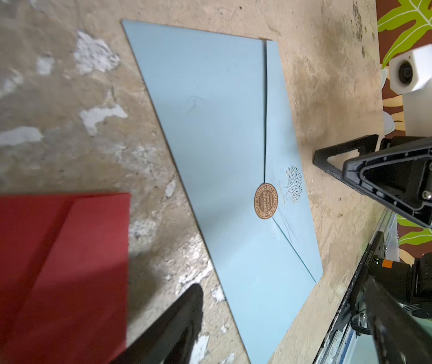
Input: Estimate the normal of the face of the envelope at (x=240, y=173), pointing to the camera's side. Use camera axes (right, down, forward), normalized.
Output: x=0.55, y=0.01, z=-0.83
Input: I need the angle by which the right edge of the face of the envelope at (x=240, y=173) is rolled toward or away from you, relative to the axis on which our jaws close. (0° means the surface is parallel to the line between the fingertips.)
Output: 53° away
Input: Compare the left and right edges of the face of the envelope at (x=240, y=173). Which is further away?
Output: right
